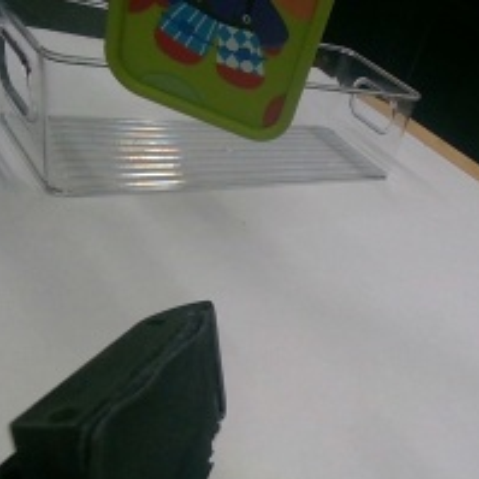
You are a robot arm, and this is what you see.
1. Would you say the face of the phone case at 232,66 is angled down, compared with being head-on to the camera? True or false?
True
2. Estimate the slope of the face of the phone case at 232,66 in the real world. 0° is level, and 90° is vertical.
86°
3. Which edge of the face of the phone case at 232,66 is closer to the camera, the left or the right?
Right
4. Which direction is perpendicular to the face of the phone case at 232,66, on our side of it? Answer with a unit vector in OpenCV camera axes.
[-0.22, 0.56, -0.80]
